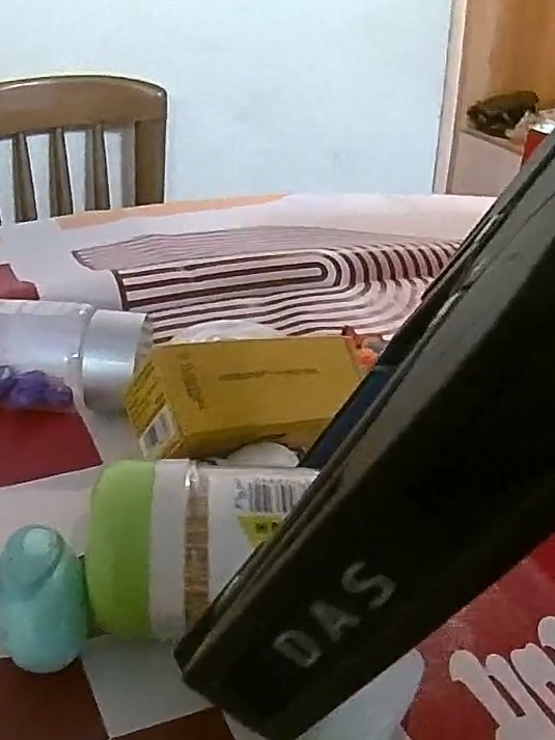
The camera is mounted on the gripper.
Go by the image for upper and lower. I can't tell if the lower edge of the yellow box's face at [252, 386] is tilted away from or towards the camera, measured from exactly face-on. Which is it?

towards

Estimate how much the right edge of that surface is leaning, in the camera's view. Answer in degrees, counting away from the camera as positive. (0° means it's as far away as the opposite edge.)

29

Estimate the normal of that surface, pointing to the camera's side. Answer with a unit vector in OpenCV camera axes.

x=0.46, y=-0.47, z=-0.75

